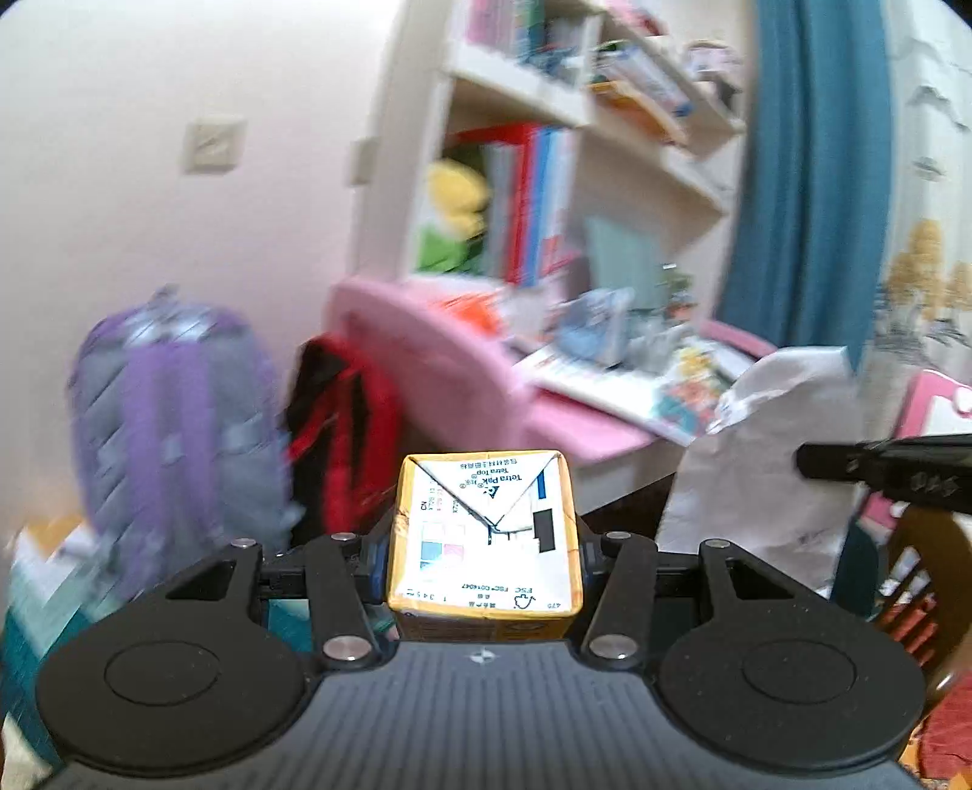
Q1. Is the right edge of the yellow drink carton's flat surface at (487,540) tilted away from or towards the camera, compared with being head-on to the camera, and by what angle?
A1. towards by 2°

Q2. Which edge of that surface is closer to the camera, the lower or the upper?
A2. lower

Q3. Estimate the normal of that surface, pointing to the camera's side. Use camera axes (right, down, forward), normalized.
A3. (-0.03, -0.68, -0.73)

